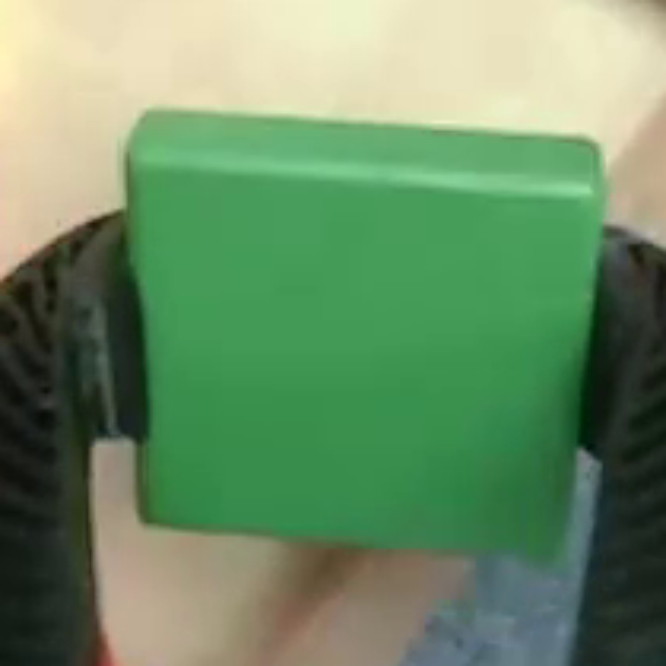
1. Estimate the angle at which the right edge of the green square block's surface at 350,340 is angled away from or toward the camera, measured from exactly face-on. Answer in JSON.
{"direction": "toward", "degrees": 9}
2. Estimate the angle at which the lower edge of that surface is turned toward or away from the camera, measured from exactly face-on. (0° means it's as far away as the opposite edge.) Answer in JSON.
{"direction": "away", "degrees": 34}
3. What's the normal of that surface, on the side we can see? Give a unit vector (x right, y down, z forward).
[-0.13, 0.56, -0.82]
